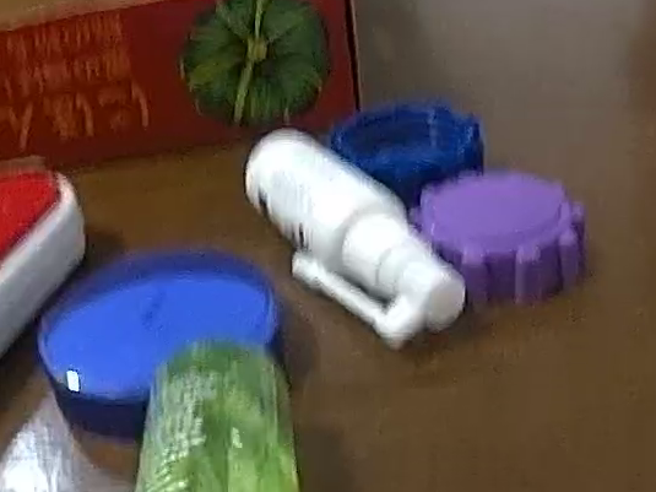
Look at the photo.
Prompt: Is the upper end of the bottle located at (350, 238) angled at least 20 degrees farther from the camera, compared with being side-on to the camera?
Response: Yes

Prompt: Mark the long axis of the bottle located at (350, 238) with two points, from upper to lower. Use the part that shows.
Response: (258, 144) and (441, 334)

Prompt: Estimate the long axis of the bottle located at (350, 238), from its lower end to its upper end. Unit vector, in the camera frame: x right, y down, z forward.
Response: [-0.49, -0.53, 0.70]

